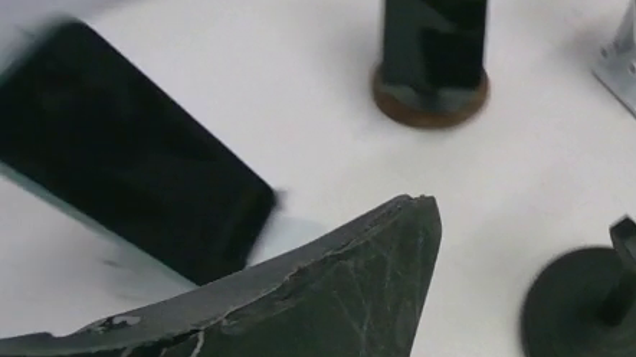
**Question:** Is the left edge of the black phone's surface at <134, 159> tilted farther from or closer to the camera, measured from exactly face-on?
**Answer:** closer

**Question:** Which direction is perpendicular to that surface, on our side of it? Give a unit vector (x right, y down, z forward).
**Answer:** (0.75, -0.04, -0.66)

